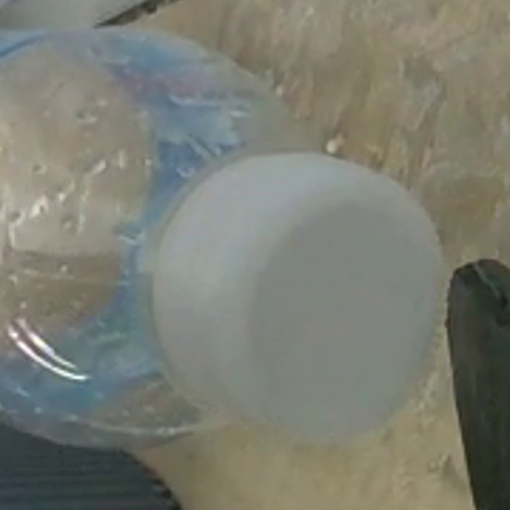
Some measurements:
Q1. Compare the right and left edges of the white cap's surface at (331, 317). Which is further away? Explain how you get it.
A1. Normal (right, down, forward): (0.31, 0.12, -0.94)
Result: Right

